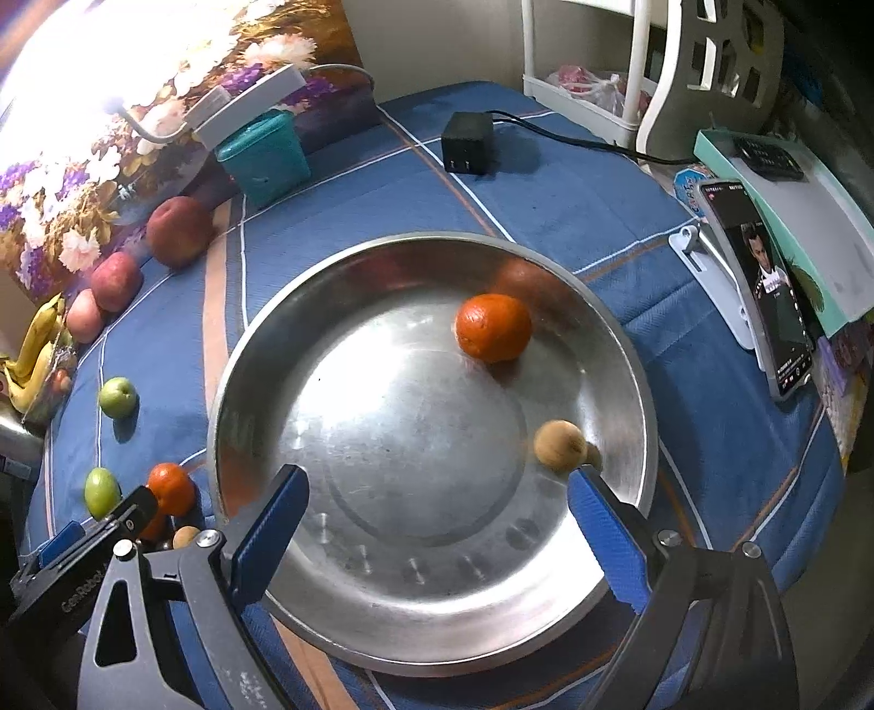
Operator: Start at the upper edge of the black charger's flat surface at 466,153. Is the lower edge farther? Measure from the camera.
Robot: yes
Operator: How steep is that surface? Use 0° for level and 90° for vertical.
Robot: 88°
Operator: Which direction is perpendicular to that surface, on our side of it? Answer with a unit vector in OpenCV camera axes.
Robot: x=-0.18, y=0.88, z=-0.44
